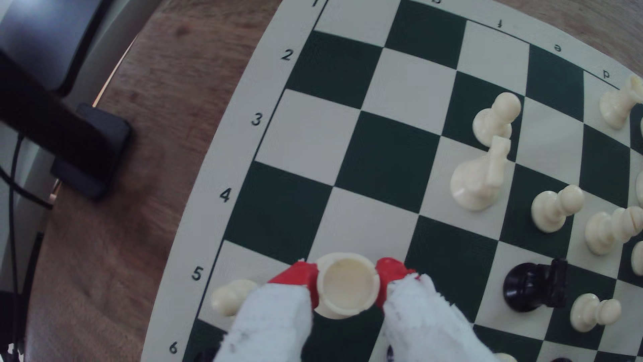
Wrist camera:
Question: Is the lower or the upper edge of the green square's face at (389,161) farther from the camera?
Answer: upper

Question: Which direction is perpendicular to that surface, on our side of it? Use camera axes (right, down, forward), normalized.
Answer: [-0.08, -0.28, -0.96]

